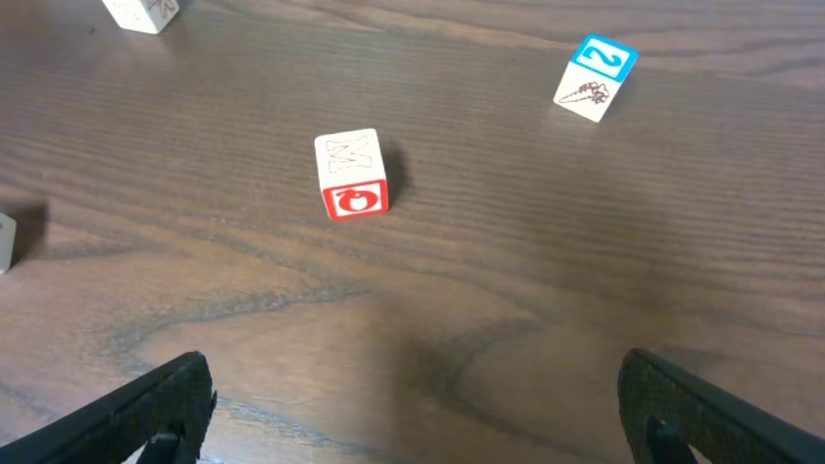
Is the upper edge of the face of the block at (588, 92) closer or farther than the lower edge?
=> closer
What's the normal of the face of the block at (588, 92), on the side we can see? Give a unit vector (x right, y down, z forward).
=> [-0.56, 0.71, -0.43]
